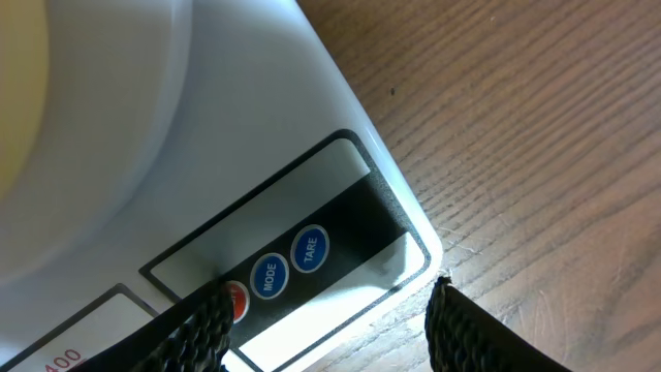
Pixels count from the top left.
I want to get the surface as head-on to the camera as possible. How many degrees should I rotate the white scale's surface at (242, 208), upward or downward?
Turn it upward by 20°
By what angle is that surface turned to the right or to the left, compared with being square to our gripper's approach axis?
To the right by 13°
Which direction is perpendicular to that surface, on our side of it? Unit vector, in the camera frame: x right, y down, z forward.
[0.22, 0.28, -0.93]
